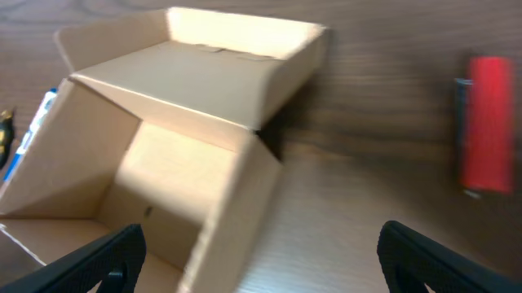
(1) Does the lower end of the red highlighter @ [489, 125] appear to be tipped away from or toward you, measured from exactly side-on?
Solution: toward
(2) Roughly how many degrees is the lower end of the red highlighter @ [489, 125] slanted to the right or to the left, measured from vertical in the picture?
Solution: 3 deg left
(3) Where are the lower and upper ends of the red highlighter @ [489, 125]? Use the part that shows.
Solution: [485, 193] and [493, 54]
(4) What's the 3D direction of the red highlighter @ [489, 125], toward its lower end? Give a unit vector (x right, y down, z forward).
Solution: (-0.16, 0.98, -0.12)
